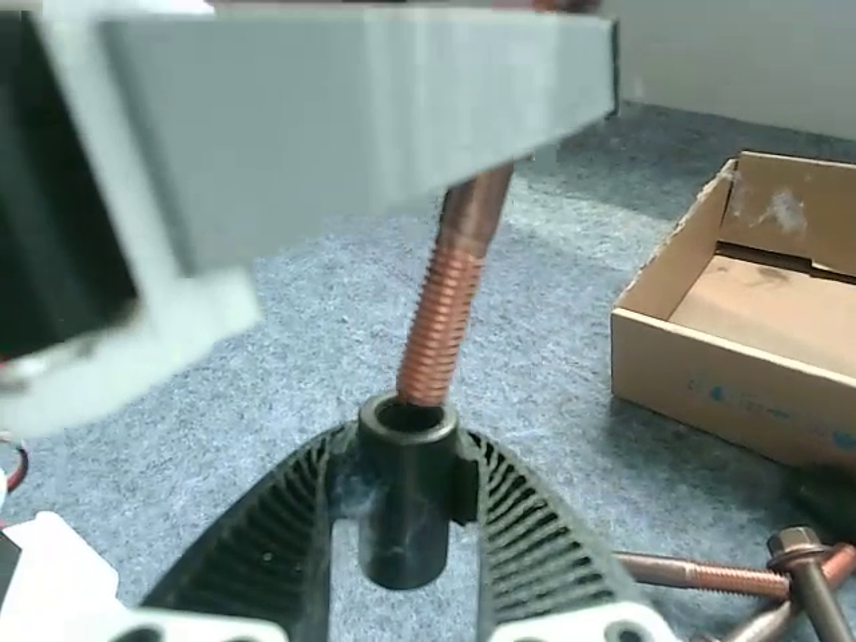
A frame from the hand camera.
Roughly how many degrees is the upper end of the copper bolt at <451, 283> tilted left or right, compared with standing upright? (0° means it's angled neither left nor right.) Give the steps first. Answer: Ends: upper <489, 158>; lower <415, 405>
Axis, lower to upper (right, down, forward): (0.26, -0.89, -0.37)
Up: (-0.20, -0.77, -0.61)
Result: right by 29 degrees
